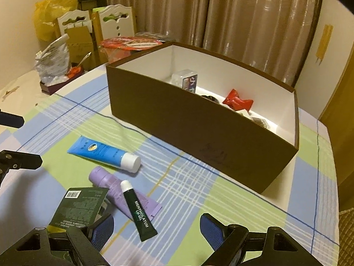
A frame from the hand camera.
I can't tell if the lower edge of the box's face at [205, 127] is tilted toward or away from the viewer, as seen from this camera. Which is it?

away

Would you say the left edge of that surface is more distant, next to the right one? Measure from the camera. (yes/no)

yes

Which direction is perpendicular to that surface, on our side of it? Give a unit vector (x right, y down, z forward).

(-0.51, 0.53, -0.68)

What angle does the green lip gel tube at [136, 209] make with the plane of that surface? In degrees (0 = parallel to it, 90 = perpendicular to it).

24 deg

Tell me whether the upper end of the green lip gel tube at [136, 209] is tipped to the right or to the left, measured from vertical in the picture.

left

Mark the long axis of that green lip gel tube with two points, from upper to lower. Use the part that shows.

[123, 180] and [149, 238]

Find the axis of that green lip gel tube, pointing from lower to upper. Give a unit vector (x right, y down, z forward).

(-0.45, -0.85, 0.27)

